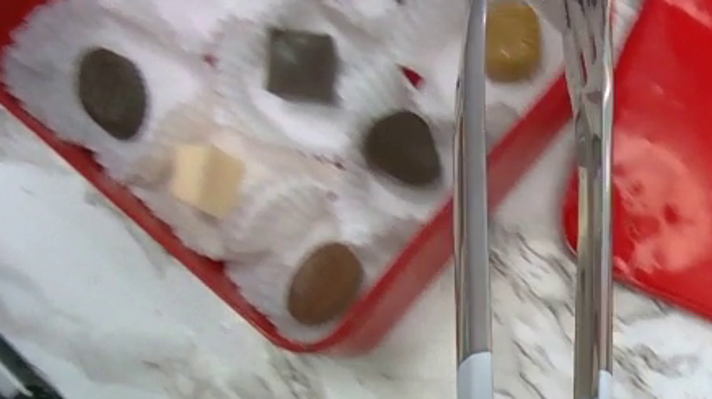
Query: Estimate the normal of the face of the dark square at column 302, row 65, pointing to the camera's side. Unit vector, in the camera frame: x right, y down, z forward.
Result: (-0.23, -0.15, -0.96)
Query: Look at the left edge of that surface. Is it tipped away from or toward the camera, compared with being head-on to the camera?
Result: away from the camera
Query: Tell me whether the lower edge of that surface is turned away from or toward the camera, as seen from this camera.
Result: toward the camera
